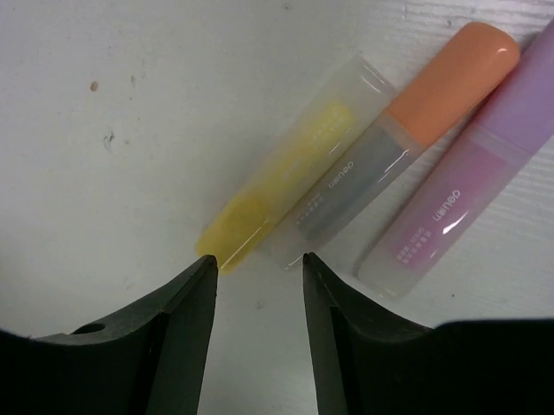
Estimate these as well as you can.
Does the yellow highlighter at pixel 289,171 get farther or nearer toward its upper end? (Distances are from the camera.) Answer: nearer
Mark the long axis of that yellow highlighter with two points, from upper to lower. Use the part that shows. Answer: 377,71 and 207,263
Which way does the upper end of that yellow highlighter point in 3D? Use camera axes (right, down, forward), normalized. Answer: [0.64, -0.71, -0.28]
